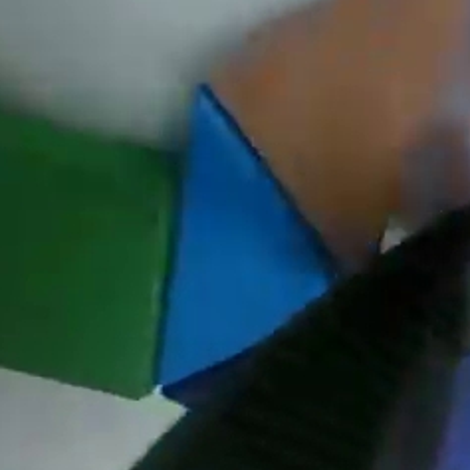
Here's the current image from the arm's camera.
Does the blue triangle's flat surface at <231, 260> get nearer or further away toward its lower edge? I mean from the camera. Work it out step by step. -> Normal (right, down, forward): x=-0.28, y=0.53, z=-0.80
Result: Further away.
